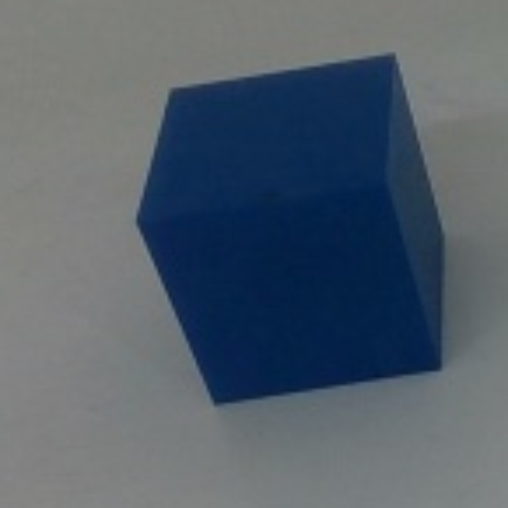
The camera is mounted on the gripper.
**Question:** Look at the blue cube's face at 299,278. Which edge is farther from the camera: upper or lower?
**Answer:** Lower.

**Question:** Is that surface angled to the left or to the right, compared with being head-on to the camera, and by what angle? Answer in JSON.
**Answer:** {"direction": "left", "degrees": 2}

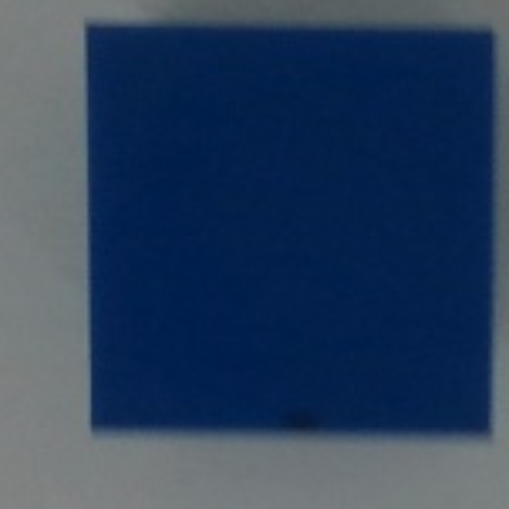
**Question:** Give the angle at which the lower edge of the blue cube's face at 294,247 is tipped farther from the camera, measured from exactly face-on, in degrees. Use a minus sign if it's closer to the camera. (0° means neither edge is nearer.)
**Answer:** 3

